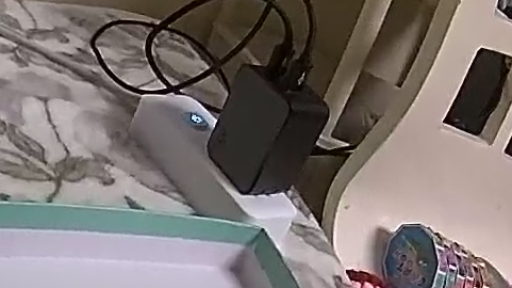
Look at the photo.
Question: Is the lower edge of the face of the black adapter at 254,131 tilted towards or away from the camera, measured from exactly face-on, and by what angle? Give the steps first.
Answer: Normal (right, down, forward): [-0.64, 0.03, -0.77]
Result: Away by 2 deg.

